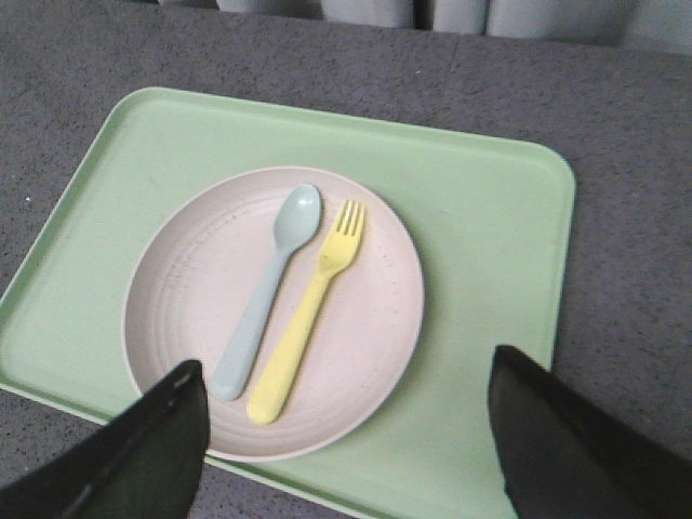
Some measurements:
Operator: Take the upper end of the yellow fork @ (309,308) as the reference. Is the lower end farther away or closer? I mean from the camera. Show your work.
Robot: Ends: lower (255,421); upper (360,203)
Axis, upper to lower (right, down, forward): (-0.40, 0.85, -0.35)
Result: Closer.
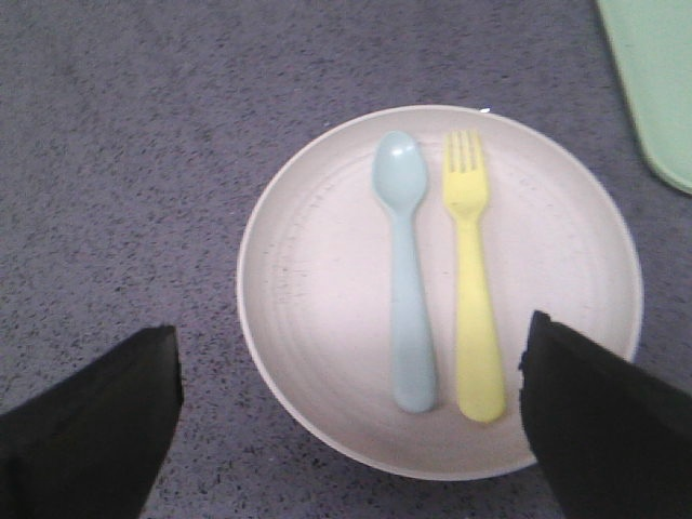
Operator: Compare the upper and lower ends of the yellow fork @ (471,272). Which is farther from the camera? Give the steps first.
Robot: Ends: upper (460,130); lower (483,422)
Axis, lower to upper (right, down, forward): (0.03, -0.91, 0.41)
Result: Upper.
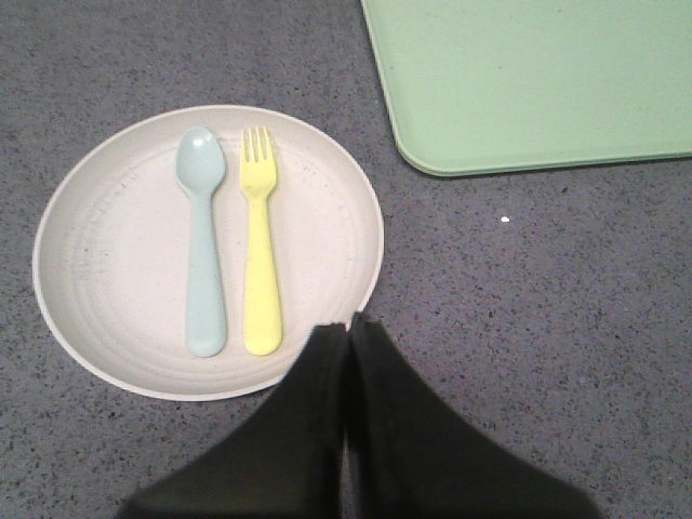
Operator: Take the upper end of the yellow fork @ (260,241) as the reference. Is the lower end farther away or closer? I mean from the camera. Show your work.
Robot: Ends: lower (264,354); upper (255,128)
Axis, upper to lower (right, down, forward): (0.12, 0.87, -0.48)
Result: Closer.
